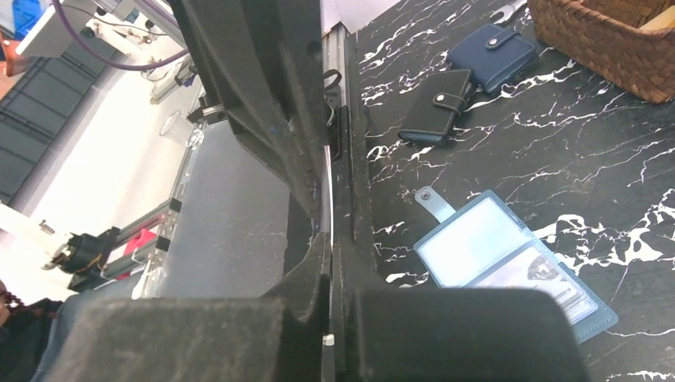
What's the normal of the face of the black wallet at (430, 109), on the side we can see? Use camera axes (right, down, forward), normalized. (-0.62, -0.43, -0.66)
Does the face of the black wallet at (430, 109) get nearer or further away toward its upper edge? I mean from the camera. further away
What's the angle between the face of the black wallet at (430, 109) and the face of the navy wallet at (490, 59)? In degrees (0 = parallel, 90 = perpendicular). 3 deg
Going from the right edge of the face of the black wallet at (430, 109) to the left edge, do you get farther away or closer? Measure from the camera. farther away
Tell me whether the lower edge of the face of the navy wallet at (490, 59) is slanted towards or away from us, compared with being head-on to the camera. towards
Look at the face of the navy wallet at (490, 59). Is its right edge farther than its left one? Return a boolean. false
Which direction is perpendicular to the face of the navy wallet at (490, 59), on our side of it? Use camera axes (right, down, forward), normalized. (-0.58, -0.46, -0.67)
